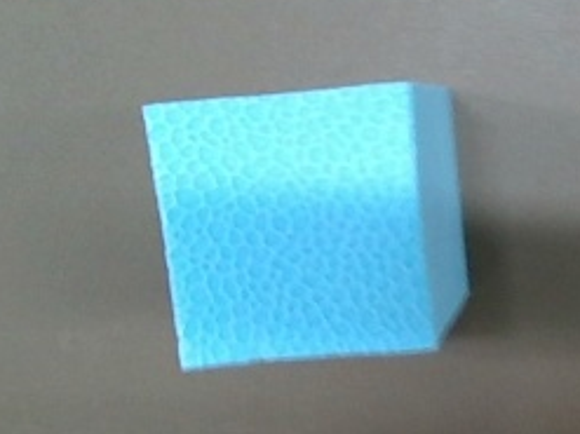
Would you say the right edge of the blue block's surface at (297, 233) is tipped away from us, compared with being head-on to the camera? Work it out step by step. Normal (right, down, forward): x=-0.29, y=0.12, z=-0.95
Result: No
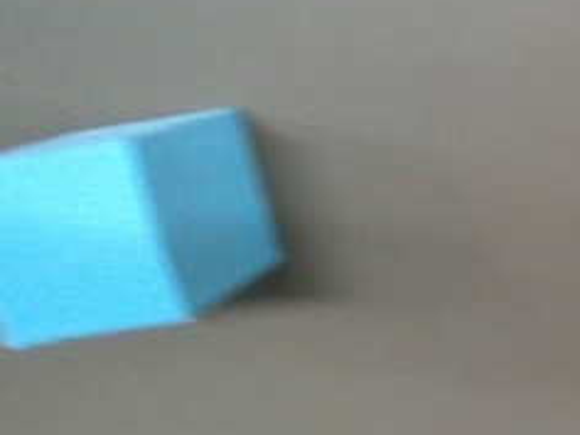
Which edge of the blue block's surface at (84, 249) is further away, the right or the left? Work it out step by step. Normal (right, down, forward): x=-0.37, y=0.29, z=-0.88
Result: Left
